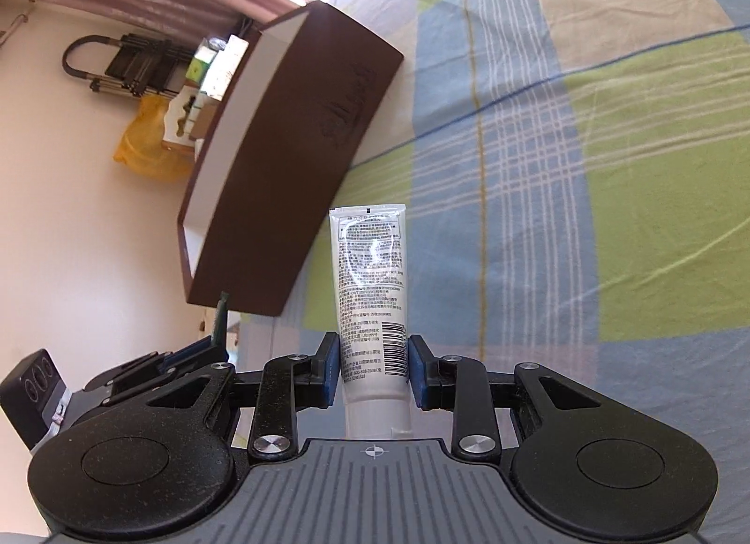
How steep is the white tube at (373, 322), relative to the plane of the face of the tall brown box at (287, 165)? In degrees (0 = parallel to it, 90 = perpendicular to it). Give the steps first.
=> Ends: lower (378, 439); upper (368, 205)
Axis, upper to lower (right, down, forward): x=0.05, y=0.98, z=-0.20
Other normal: x=0.51, y=0.49, z=-0.70
Result: 40 degrees.
